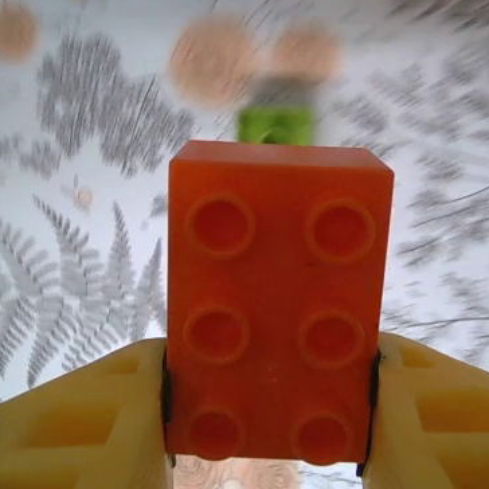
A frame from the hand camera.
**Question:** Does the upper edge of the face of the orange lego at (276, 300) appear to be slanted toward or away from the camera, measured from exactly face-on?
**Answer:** Toward

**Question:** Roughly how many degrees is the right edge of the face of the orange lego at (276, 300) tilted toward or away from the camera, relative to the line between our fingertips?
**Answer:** Toward by 1°

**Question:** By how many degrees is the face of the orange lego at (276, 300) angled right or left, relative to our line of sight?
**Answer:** 0°

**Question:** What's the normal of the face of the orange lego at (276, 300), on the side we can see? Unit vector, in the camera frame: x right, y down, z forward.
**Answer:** x=-0.05, y=0.32, z=-0.95

